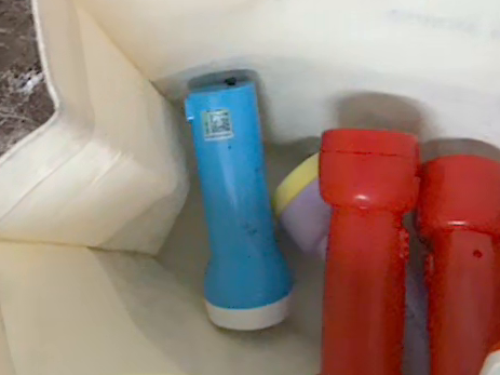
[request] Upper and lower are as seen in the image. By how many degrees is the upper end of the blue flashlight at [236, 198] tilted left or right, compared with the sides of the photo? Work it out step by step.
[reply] Ends: upper [219, 75]; lower [254, 329]
Result: 8 degrees left.
